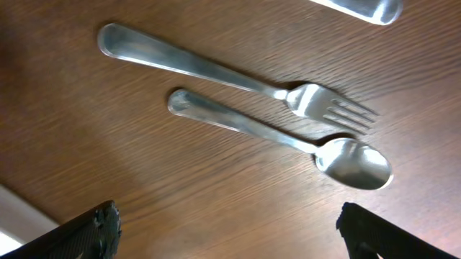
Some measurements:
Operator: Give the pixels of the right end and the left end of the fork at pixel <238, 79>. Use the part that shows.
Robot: <374, 123> and <97, 36>
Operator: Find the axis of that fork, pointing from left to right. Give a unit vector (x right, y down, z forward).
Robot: x=0.93, y=0.23, z=0.30
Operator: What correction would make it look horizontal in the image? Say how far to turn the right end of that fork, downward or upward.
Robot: turn it 17 degrees up
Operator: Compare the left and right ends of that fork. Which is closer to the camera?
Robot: left
